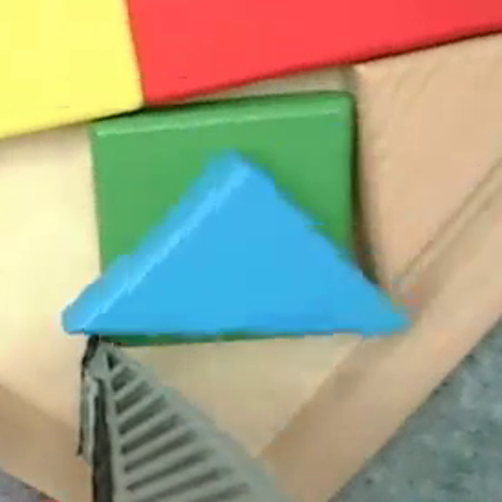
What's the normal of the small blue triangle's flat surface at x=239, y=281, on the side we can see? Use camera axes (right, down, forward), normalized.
(0.23, 0.44, -0.87)
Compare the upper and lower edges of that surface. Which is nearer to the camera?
The upper edge.
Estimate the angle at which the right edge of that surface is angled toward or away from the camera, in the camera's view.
14° away from the camera.
